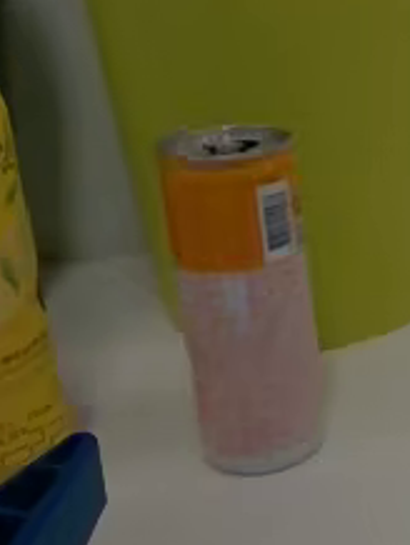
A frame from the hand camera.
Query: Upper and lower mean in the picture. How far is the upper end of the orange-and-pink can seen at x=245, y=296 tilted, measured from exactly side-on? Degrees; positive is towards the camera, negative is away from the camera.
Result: 23
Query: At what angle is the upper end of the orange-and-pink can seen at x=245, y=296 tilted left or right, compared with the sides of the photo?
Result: Left by 6°
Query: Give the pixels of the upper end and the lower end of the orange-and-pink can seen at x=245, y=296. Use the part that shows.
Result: x=227, y=125 and x=264, y=471
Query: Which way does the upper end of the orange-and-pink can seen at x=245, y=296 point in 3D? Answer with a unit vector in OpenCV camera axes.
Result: (-0.12, -0.93, -0.35)
